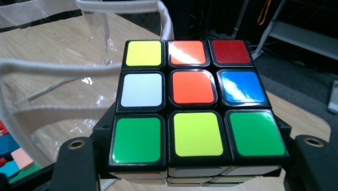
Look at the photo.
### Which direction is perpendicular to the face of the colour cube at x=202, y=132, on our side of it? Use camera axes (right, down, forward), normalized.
x=-0.01, y=-0.51, z=-0.86

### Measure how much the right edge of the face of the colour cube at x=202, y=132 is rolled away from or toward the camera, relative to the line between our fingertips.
toward by 1°

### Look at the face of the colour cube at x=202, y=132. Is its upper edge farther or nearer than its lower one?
farther

